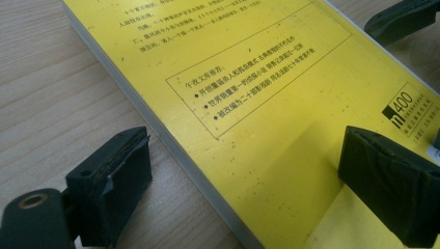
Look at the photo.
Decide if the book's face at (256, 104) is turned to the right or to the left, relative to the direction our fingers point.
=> right
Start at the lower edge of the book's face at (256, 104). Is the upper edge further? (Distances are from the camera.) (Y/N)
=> Y
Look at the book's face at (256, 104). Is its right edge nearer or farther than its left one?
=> farther
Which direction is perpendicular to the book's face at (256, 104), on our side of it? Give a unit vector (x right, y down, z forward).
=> x=0.23, y=-0.41, z=-0.88
